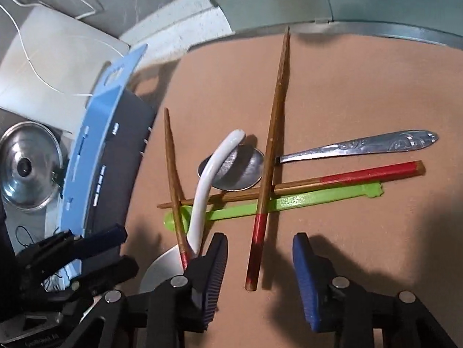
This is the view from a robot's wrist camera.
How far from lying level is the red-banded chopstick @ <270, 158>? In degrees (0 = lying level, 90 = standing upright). 4 degrees
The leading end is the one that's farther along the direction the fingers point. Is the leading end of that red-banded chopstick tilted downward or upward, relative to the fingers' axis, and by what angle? 61 degrees upward
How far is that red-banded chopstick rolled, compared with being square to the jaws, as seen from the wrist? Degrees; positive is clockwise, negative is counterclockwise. 10
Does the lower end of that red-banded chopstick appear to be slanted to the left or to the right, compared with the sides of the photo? to the left
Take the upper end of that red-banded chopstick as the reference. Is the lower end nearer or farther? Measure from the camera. nearer
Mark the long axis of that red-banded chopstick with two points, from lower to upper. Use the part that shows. <249, 290> and <289, 27>
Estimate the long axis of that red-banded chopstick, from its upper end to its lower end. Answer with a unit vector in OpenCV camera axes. (-0.19, 0.95, -0.25)
